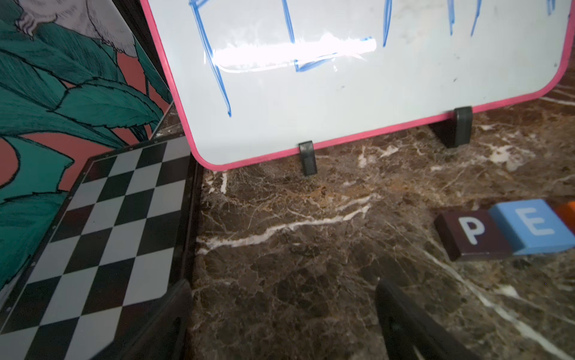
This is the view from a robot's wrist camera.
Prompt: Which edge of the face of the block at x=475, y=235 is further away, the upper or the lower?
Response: the upper edge

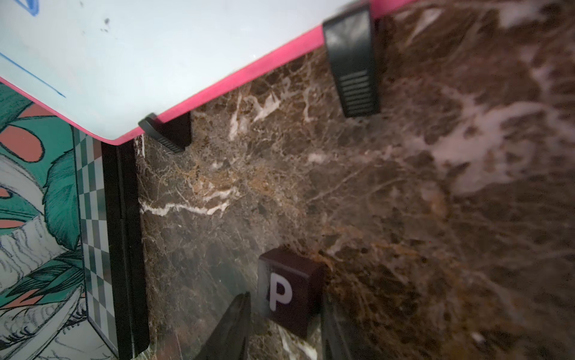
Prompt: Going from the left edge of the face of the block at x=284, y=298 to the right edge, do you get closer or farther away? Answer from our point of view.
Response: closer

